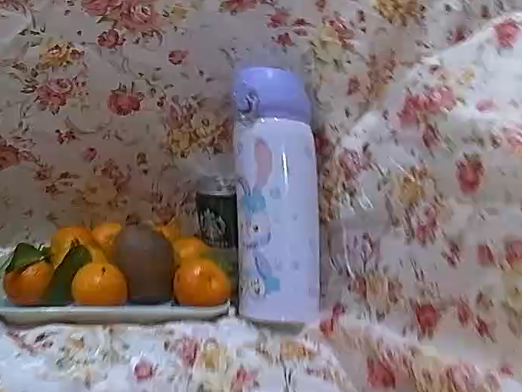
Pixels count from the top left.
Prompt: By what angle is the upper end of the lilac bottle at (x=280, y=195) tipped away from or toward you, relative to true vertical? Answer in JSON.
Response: {"direction": "away", "degrees": 22}

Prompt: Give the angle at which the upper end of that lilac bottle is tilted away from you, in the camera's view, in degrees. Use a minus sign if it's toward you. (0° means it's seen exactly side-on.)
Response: 6

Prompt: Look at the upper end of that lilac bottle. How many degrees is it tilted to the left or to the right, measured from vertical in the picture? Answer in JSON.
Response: {"direction": "none", "degrees": 0}

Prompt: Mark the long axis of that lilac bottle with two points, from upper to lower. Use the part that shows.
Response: (x=275, y=66) and (x=273, y=325)

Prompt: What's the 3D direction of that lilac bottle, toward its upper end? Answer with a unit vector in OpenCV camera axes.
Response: (0.05, -0.99, 0.10)

